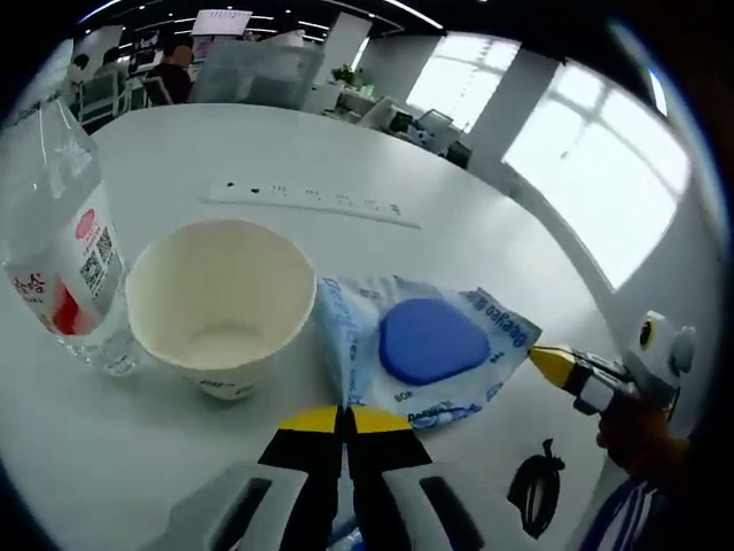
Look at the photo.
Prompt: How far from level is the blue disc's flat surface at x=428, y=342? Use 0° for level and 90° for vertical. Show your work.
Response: Normal (right, down, forward): [0.37, -0.54, -0.76]
Up: [0.33, -0.62, -0.71]
Result: 6°.

